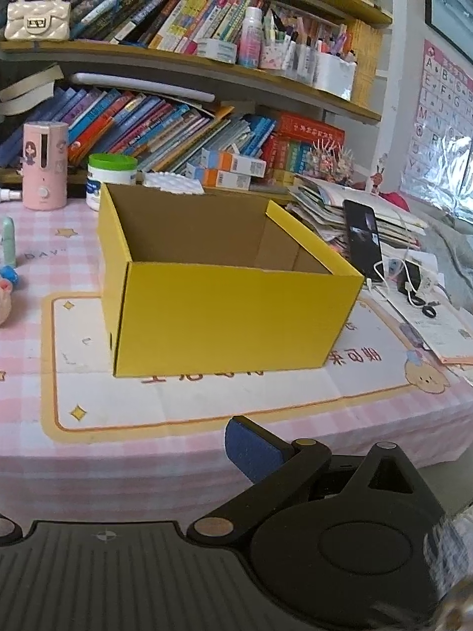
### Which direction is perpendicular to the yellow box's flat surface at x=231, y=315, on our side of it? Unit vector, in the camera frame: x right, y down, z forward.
(0.36, 0.60, -0.71)

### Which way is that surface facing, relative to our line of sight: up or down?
down

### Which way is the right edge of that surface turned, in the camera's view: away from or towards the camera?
away from the camera

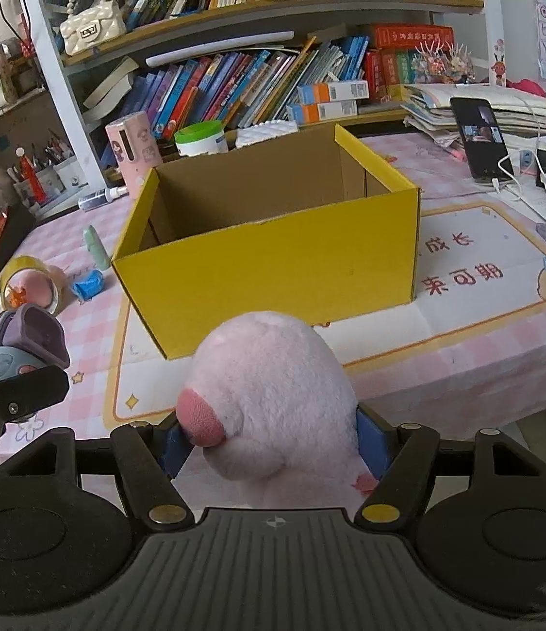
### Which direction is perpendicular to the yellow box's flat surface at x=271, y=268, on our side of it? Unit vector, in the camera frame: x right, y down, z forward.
(0.15, 0.68, -0.72)

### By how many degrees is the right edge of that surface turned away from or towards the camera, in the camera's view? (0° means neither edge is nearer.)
away from the camera by 10 degrees

